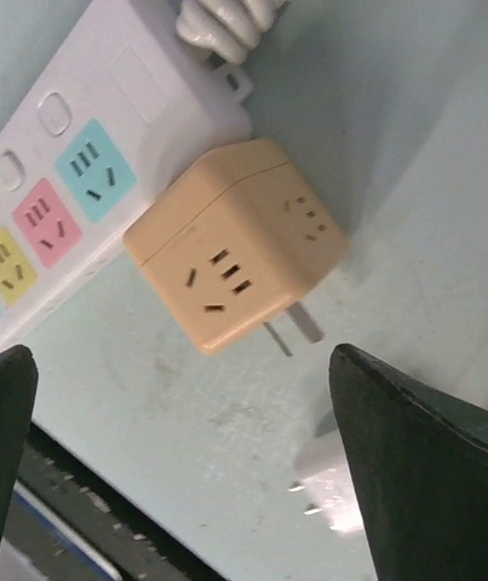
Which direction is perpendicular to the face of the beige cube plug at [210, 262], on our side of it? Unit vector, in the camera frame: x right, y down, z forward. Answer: [-0.42, 0.27, -0.86]
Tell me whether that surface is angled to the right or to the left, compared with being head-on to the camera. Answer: to the left
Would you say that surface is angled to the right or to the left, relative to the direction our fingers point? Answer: to the left
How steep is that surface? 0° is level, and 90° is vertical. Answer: 3 deg
